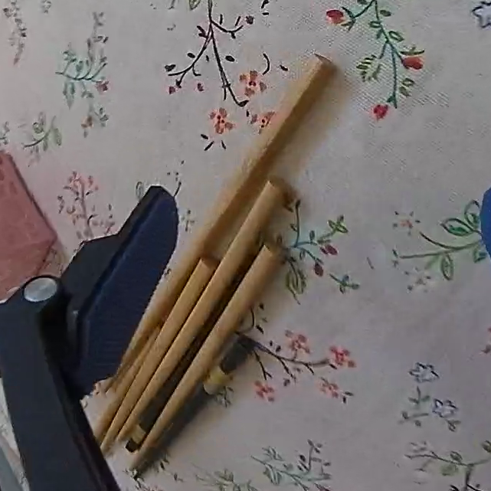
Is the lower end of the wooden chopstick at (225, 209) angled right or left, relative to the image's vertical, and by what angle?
left by 34 degrees
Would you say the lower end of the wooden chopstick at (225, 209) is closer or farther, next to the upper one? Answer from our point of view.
farther
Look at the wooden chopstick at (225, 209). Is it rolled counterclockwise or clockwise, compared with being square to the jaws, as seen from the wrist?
clockwise
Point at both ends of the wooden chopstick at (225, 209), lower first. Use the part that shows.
(126, 356) and (328, 60)
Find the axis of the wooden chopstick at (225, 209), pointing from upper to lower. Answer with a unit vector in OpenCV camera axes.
[-0.48, 0.65, 0.59]
